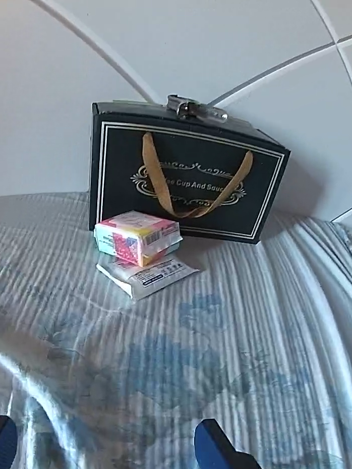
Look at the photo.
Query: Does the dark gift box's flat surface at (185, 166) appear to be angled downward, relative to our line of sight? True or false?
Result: True.
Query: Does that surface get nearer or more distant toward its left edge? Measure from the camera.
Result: Nearer.
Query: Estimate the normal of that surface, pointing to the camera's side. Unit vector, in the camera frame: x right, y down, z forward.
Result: (0.19, 0.55, -0.81)
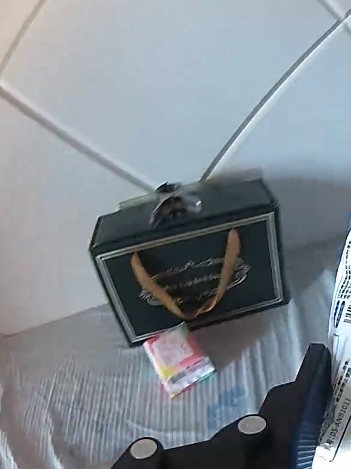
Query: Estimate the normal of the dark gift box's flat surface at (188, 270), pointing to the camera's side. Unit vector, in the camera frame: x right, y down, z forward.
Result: (0.04, 0.46, -0.89)
